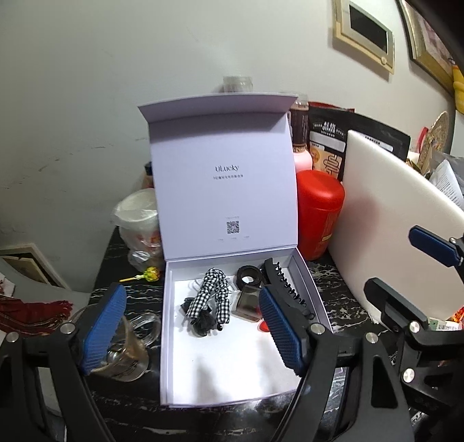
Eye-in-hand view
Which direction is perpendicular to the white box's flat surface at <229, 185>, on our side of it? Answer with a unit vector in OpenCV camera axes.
x=0.15, y=0.17, z=-0.97

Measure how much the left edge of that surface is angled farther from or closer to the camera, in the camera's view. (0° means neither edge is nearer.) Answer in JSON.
{"direction": "closer", "degrees": 8}

